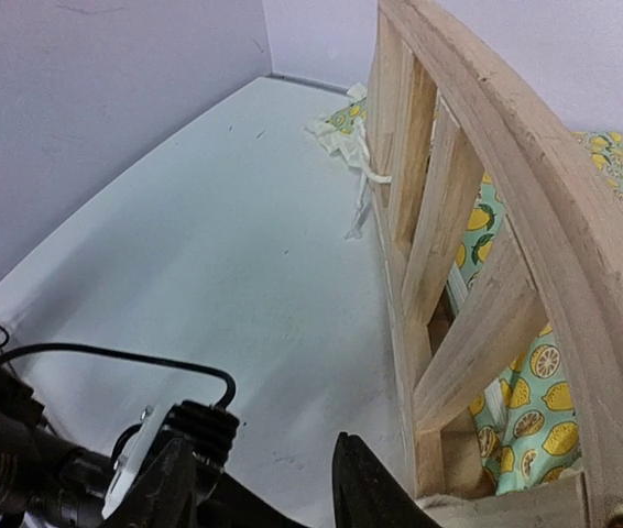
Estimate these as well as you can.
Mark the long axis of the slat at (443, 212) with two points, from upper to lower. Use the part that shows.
(464, 103) and (413, 319)
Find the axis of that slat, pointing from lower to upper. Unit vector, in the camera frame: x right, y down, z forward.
[-0.07, -0.62, -0.78]
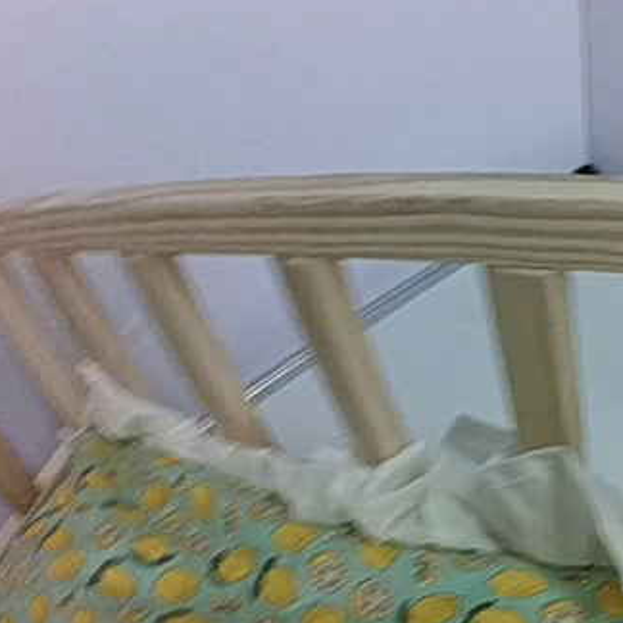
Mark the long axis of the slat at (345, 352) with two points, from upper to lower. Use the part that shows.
(304, 248) and (391, 455)
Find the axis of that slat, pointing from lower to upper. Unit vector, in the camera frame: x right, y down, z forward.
[-0.34, -0.79, -0.51]
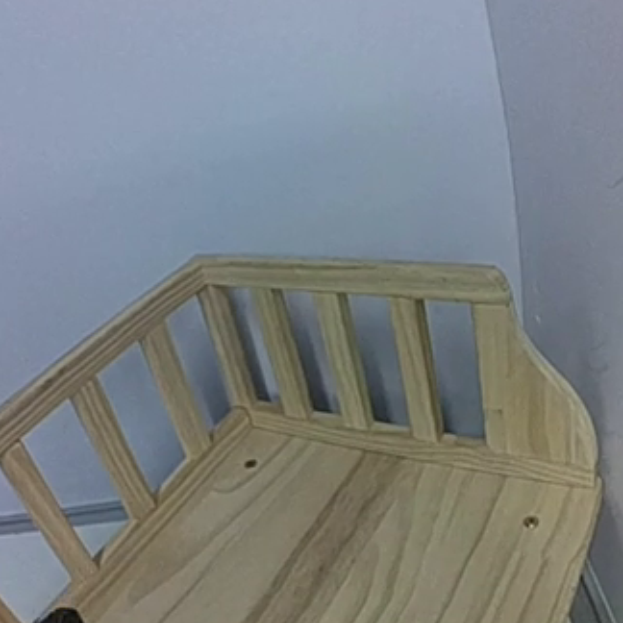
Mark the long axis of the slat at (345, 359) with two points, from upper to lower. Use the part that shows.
(329, 290) and (361, 429)
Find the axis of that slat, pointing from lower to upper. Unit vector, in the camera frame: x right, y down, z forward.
[-0.22, -0.90, -0.37]
